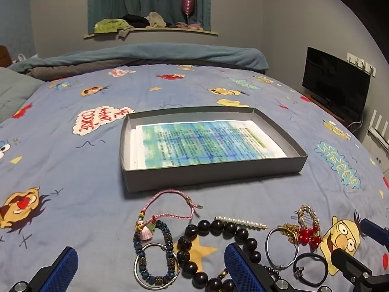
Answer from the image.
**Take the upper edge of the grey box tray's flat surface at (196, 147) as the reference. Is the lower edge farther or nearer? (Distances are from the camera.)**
Nearer.

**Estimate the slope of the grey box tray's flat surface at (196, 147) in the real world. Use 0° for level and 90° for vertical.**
1 deg.

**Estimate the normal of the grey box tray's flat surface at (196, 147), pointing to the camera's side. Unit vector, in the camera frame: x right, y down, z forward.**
x=0.07, y=-0.83, z=-0.55

